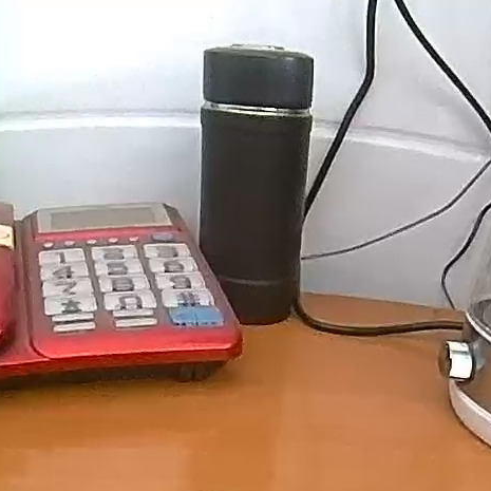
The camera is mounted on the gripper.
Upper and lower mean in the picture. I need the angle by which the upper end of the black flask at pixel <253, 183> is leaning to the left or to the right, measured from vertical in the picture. Right by 1°.
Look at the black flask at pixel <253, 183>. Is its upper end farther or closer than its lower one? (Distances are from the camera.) Closer.
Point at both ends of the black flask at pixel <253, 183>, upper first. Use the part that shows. <255, 45> and <248, 323>
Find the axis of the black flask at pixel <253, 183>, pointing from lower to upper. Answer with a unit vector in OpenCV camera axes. (0.04, -0.96, -0.29)
